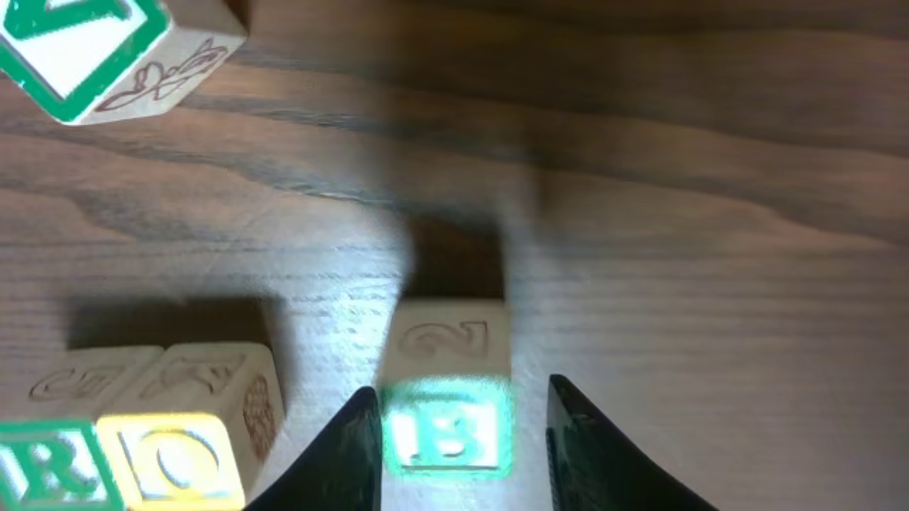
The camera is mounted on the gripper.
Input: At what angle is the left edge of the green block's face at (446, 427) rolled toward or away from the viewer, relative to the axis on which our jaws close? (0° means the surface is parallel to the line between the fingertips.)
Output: 0°
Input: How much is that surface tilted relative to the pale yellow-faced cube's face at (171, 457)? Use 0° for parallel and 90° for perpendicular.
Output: 3°
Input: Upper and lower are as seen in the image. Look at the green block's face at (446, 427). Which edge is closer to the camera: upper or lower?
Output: the upper edge
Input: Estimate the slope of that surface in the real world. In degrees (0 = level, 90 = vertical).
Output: 4°
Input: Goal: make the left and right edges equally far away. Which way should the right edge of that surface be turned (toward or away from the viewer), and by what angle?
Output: turn it away from the viewer by 1°
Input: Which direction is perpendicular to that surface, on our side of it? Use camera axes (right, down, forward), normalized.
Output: [0.00, 0.30, -0.95]
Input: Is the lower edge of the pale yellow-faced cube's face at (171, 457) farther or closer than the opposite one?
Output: farther
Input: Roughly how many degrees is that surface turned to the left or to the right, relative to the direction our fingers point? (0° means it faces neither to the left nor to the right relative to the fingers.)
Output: to the right by 1°
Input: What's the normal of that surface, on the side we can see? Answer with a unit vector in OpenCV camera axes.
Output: [0.01, 0.35, -0.94]
